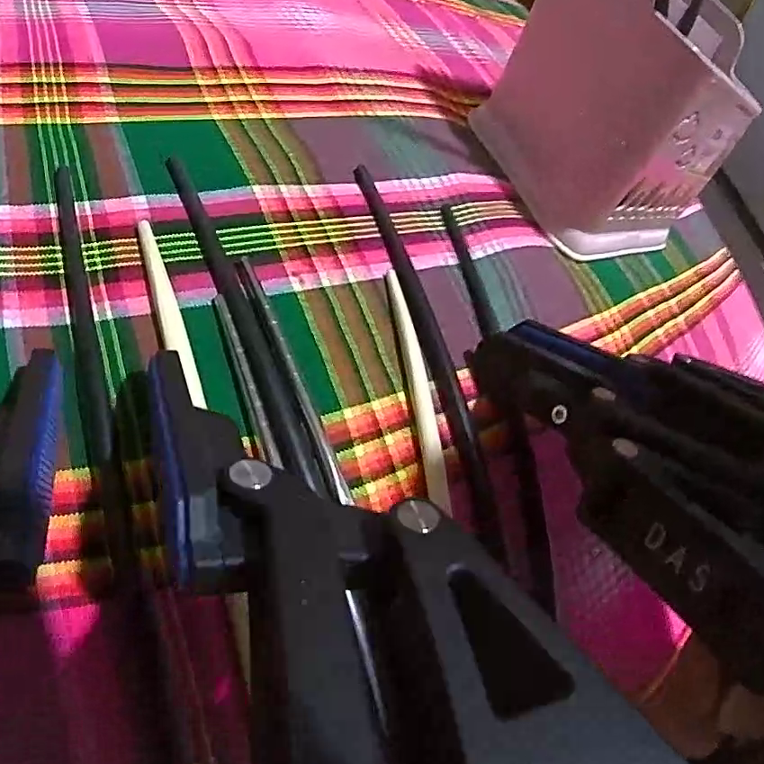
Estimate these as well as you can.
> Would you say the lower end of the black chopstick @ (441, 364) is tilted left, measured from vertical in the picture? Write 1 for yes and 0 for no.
0
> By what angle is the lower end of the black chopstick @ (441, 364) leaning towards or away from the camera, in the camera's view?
17° towards
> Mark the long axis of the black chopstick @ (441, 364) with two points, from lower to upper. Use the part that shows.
(498, 566) and (356, 167)
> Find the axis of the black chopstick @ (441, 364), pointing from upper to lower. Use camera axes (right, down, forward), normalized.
(0.32, 0.91, -0.27)
